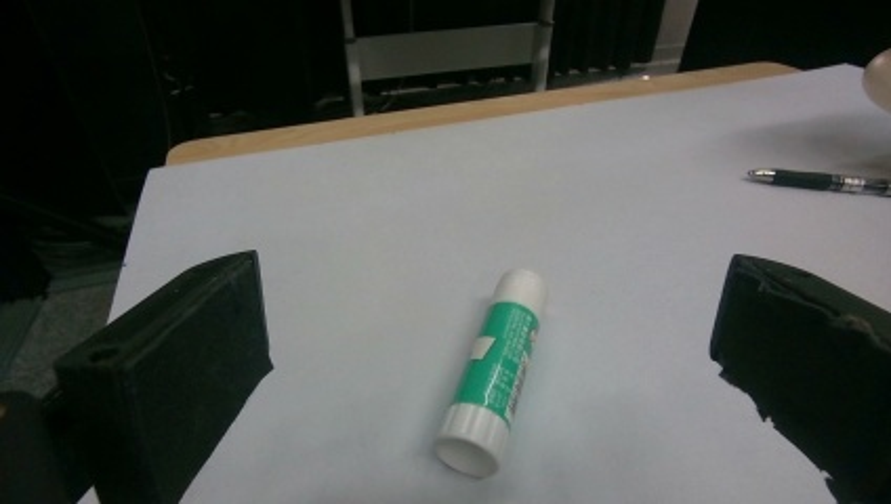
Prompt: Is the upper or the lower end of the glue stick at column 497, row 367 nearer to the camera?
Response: lower

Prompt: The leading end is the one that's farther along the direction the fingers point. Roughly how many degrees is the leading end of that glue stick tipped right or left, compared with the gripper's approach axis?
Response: 20 degrees right

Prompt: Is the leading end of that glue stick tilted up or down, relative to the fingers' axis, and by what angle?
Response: 22 degrees up

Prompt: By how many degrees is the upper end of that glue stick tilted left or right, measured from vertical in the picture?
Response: 16 degrees right

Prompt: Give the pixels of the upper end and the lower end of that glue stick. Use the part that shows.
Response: column 525, row 270 and column 466, row 473

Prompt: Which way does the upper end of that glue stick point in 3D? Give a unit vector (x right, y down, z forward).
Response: x=0.31, y=-0.60, z=0.73

